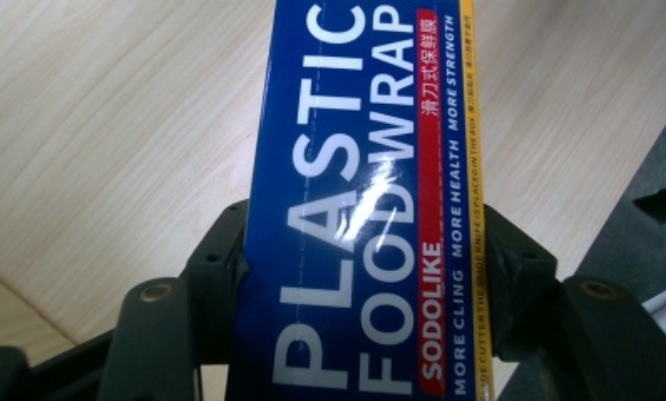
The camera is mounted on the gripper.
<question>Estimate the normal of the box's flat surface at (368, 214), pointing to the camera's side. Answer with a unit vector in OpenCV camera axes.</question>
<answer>(0.02, -0.28, -0.96)</answer>
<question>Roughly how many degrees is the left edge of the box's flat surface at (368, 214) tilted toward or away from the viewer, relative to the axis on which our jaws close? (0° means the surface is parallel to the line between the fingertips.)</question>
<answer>1° away from the viewer</answer>
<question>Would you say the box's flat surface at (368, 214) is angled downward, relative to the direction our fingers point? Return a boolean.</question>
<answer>false</answer>
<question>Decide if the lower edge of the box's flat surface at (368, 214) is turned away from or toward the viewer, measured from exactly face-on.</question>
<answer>toward the viewer</answer>
